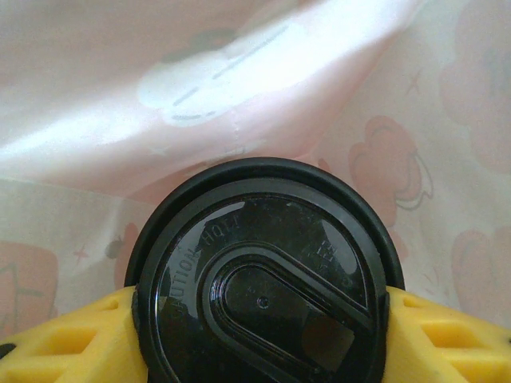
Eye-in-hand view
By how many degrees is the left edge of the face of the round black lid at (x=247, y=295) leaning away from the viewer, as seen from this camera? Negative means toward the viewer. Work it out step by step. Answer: Normal (right, down, forward): [-0.01, -0.20, -0.98]
Result: 2
